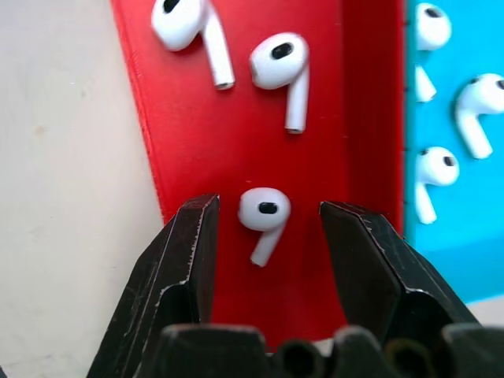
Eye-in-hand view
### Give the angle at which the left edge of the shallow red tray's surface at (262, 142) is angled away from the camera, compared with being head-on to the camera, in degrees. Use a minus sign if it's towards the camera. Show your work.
Normal (right, down, forward): x=0.17, y=0.25, z=-0.95
Result: -12

